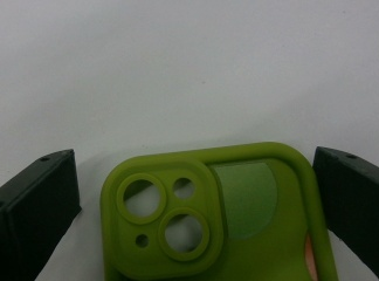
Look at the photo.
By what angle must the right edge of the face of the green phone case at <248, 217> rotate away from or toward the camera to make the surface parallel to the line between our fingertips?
Turn it 1 degree toward the camera.
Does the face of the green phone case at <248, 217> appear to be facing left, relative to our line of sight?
Nope.
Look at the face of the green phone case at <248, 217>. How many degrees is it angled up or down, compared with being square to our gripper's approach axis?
27 degrees up.
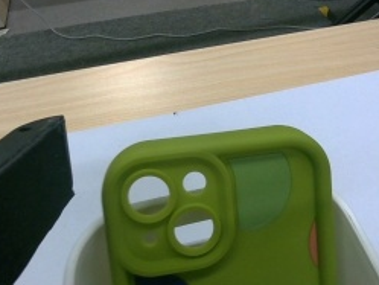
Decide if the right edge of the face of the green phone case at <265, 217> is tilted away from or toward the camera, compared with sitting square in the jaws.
Away.
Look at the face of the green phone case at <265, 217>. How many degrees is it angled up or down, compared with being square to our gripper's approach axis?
13 degrees up.
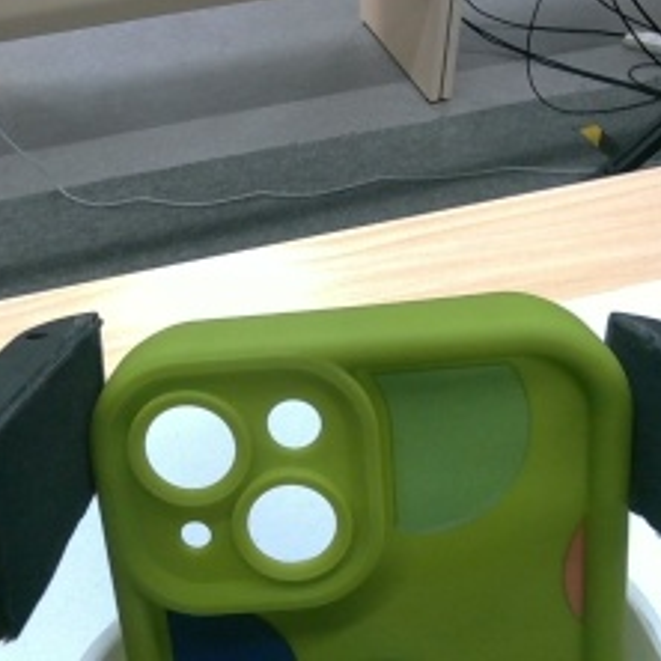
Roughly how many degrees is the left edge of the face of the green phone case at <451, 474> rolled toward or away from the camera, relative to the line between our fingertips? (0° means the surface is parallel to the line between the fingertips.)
2 degrees toward.
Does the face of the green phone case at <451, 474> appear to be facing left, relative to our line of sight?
Nope.
